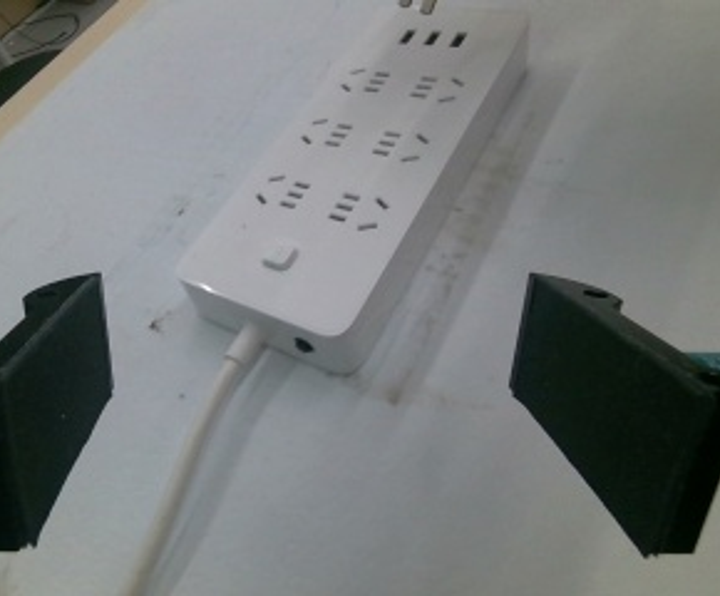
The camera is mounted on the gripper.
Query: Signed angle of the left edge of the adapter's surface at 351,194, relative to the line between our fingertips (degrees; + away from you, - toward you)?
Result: 15
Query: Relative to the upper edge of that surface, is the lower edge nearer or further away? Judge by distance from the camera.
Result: nearer
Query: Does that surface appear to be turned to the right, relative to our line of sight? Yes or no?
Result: no
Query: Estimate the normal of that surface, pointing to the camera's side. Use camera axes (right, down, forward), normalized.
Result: x=-0.12, y=-0.58, z=-0.81
